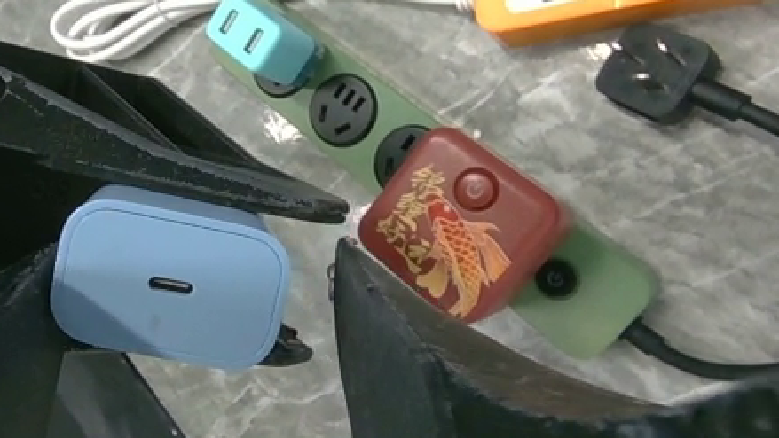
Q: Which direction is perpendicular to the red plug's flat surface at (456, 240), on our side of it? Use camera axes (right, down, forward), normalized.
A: x=-0.31, y=-0.03, z=-0.95
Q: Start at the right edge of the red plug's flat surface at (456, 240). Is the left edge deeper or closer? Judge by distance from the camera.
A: deeper
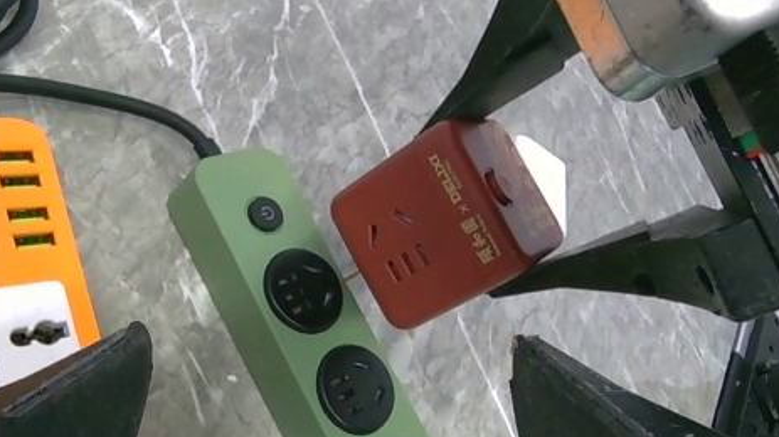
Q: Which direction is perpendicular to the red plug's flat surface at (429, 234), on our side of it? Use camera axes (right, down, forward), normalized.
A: x=-0.46, y=0.13, z=-0.88
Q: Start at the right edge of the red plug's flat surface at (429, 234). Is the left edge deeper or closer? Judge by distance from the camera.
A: deeper
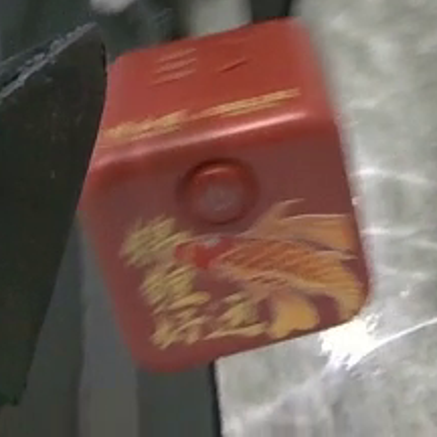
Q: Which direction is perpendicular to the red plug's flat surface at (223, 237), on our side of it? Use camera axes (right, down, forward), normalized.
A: x=0.04, y=0.56, z=-0.83
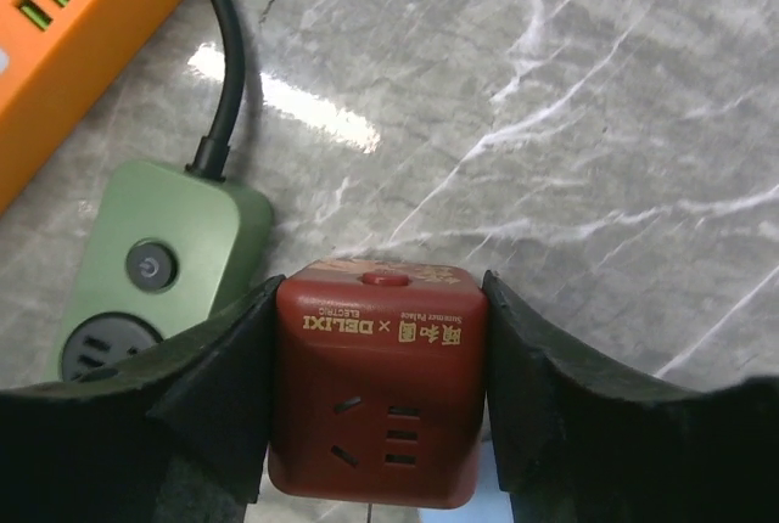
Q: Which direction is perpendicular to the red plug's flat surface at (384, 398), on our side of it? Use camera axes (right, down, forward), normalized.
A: x=-0.05, y=0.13, z=-0.99
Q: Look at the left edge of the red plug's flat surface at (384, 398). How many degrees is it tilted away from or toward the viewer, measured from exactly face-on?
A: away by 4 degrees
